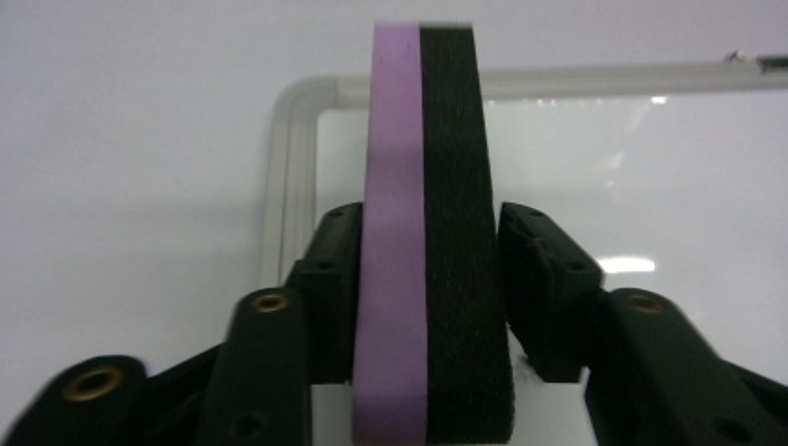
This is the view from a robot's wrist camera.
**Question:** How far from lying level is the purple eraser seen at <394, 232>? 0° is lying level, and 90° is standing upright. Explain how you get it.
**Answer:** Ends: lower <390, 443>; upper <399, 26>
Axis, upper to lower (right, down, forward): (-0.02, 0.90, -0.44)
Up: (-0.04, -0.46, -0.89)
Result: 1°

